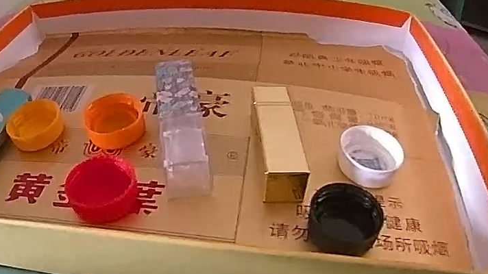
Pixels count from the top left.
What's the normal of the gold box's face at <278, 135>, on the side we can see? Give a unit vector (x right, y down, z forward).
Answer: (-0.01, -0.75, -0.66)
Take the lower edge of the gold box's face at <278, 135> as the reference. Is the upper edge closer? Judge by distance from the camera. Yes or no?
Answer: no
